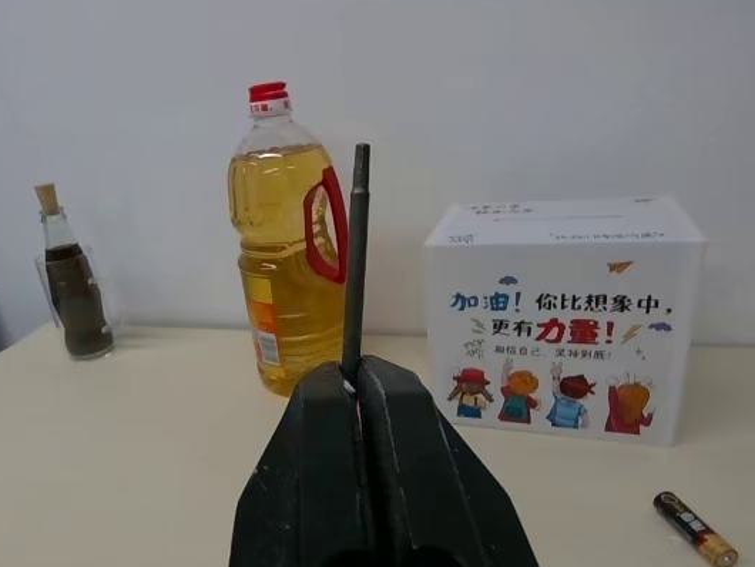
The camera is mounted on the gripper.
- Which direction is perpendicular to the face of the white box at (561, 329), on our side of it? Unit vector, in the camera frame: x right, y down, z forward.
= [-0.25, 0.36, -0.90]
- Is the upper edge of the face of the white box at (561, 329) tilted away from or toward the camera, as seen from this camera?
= Toward
